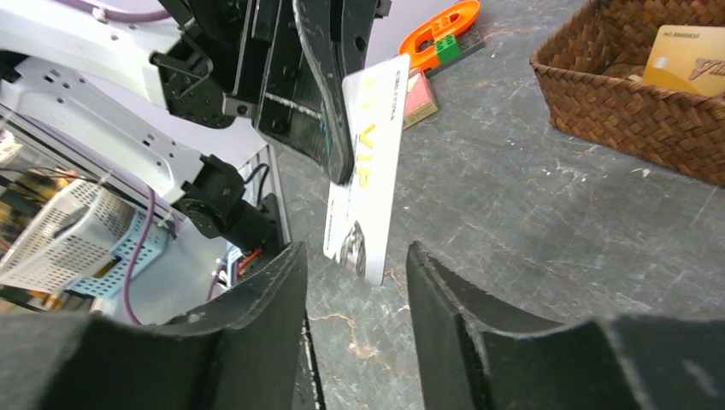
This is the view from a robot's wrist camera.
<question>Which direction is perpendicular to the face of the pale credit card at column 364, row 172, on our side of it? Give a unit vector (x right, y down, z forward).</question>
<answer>(-0.85, -0.07, -0.53)</answer>
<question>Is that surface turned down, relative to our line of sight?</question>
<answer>Nope</answer>
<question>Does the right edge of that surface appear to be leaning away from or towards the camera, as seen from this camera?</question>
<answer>Towards the camera</answer>
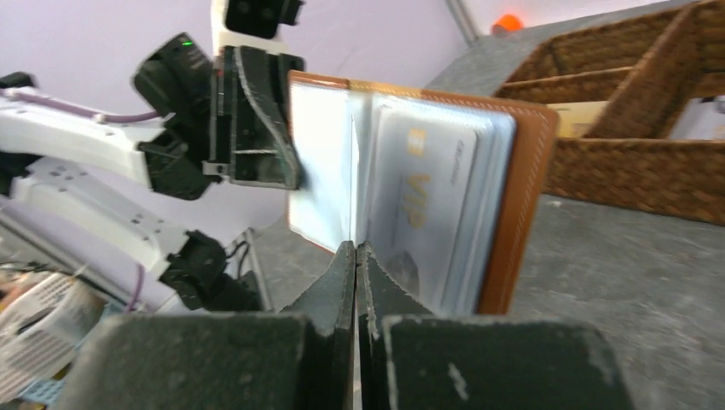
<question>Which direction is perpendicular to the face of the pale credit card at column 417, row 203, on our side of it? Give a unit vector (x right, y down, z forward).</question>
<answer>(-0.67, 0.23, -0.70)</answer>
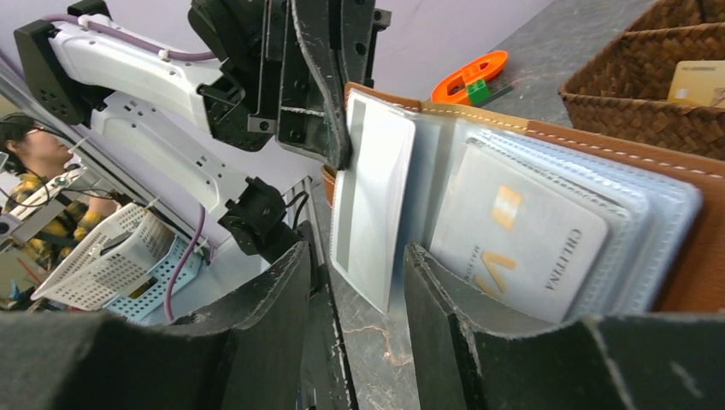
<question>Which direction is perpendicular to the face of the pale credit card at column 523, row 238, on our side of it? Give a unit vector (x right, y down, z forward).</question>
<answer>(-0.80, 0.04, -0.59)</answer>
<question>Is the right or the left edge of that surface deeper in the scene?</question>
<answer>The left edge</answer>
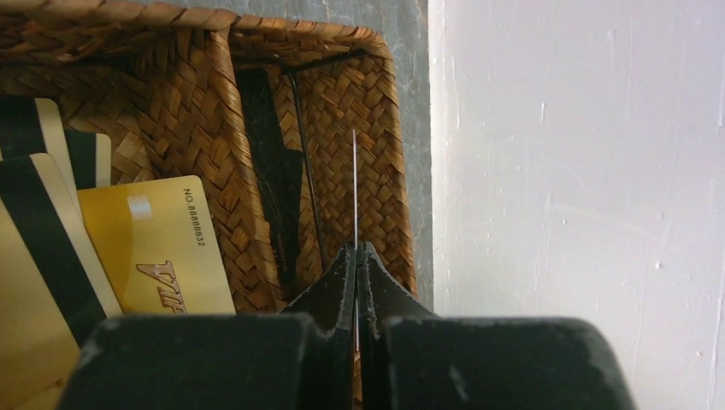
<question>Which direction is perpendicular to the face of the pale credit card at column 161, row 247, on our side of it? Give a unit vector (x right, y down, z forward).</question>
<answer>(0.00, 0.29, -0.96)</answer>
